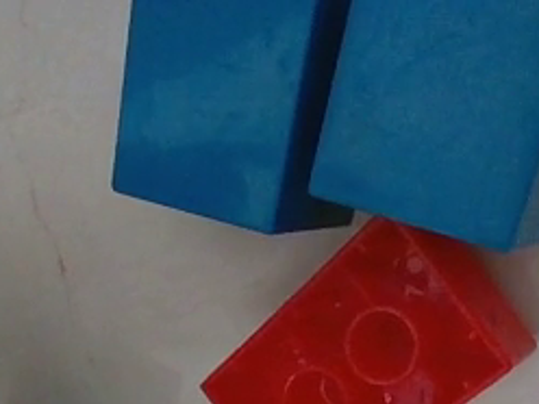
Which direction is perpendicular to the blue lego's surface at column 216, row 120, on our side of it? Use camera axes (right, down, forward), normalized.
(-0.47, 0.03, -0.88)
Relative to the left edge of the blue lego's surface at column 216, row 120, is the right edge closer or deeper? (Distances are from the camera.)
closer
